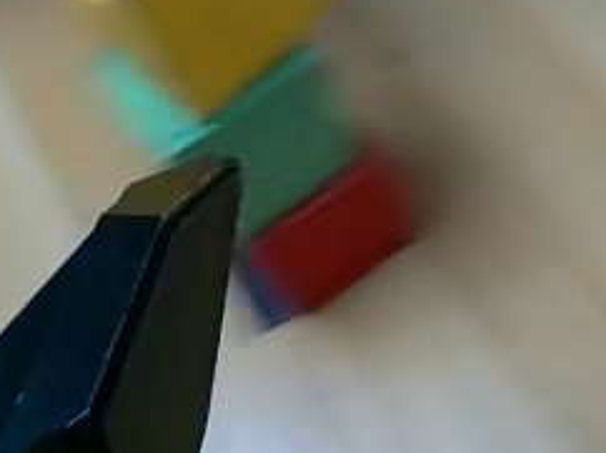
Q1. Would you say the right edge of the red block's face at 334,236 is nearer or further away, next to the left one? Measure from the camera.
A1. Further away

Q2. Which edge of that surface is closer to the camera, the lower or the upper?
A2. The upper edge

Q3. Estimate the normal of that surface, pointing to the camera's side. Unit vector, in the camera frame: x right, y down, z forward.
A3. (0.54, 0.59, -0.60)

